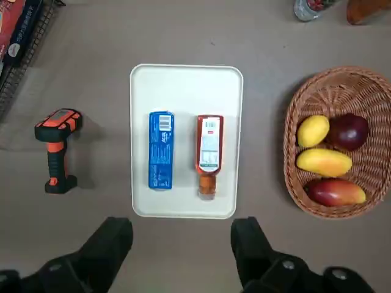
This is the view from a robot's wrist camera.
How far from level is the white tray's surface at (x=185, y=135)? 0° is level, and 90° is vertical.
0°

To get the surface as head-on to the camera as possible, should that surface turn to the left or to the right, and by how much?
turn it 3° to the right

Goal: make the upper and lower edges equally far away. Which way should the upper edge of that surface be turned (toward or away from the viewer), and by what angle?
turn it 7° away from the viewer

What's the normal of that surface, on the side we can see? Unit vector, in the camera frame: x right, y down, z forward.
[-0.01, 0.16, -0.99]

